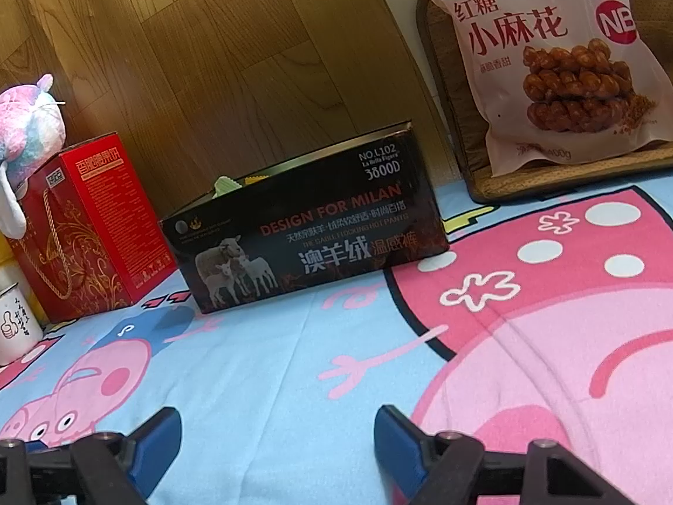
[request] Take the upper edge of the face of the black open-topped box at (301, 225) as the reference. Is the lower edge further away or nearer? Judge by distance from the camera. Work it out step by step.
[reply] Normal (right, down, forward): x=-0.17, y=0.35, z=-0.92
Result: Further away
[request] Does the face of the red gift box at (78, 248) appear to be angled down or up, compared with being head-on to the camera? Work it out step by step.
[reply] Normal (right, down, forward): x=-0.27, y=0.40, z=-0.88
Result: Down
